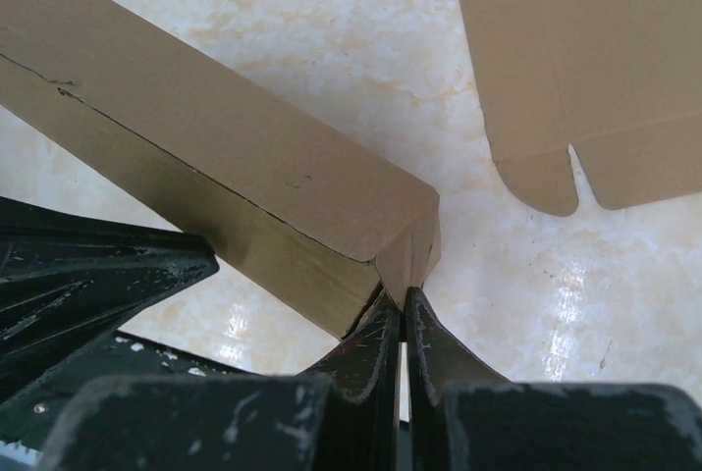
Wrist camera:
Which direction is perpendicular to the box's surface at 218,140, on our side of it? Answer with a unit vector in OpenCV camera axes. [0.08, -0.63, -0.77]
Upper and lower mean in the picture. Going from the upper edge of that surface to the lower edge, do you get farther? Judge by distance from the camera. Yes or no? No
